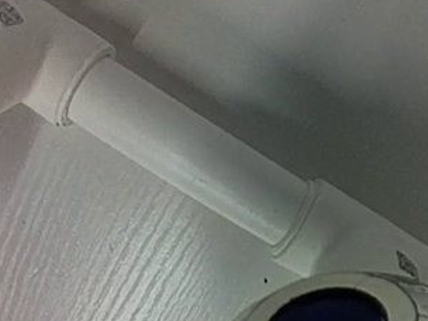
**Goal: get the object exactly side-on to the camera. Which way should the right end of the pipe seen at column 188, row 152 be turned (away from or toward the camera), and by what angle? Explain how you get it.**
Ends: right column 296, row 219; left column 80, row 83
Axis, left to right (right, down, forward): x=0.85, y=0.53, z=-0.02
Result: Turn it away from the camera by 4°.

